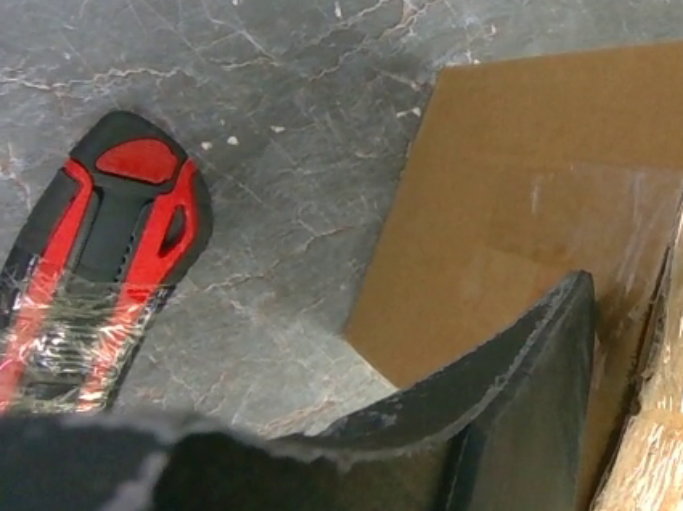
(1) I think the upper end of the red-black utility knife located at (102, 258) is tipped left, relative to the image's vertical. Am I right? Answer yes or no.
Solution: No
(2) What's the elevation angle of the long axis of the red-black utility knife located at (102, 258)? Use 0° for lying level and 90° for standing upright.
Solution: 2 degrees
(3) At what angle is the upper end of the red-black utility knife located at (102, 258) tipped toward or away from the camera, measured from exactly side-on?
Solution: 7 degrees toward the camera
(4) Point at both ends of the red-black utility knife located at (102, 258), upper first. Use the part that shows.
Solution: (159, 120) and (37, 412)
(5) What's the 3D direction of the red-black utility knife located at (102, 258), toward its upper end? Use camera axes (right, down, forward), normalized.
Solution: x=0.29, y=-0.96, z=-0.05
